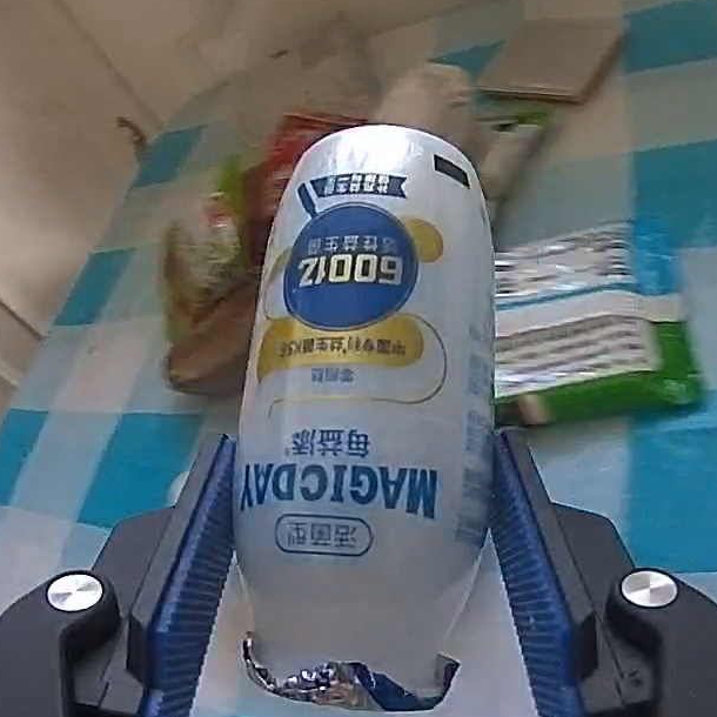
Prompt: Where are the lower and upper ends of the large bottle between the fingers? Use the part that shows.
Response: (344, 704) and (386, 126)

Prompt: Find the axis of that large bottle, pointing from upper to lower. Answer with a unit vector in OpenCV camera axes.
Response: (-0.07, 0.98, -0.19)

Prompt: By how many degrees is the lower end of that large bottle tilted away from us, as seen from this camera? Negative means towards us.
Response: -8

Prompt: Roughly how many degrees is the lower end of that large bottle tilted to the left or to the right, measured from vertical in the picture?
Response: 4° left

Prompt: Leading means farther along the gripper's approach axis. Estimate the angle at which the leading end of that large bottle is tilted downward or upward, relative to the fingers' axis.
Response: 57° up

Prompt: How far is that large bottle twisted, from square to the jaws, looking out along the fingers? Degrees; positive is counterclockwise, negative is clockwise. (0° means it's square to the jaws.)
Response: -5

